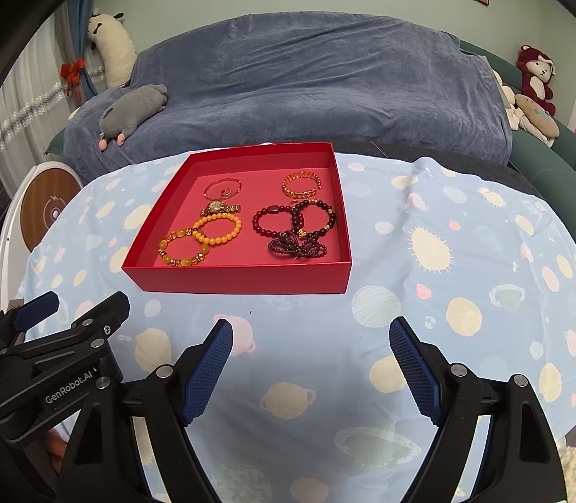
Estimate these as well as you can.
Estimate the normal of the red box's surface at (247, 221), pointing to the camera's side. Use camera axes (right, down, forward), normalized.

(-0.09, -0.64, -0.76)

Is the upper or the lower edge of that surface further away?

the upper edge

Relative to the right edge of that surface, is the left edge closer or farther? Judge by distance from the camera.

farther

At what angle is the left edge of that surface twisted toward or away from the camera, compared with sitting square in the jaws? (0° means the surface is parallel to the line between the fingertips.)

away from the camera by 1°

